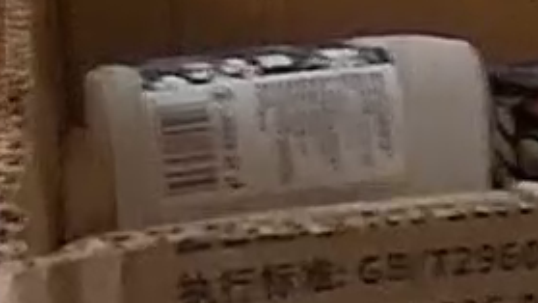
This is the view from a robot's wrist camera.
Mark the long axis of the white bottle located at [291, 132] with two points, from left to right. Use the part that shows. [89, 156] and [494, 115]
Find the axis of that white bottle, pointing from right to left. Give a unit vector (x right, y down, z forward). (-0.95, 0.10, -0.29)
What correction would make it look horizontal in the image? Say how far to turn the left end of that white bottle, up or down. Turn it 6 degrees up
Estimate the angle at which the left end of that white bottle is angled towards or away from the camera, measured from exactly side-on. 18 degrees towards
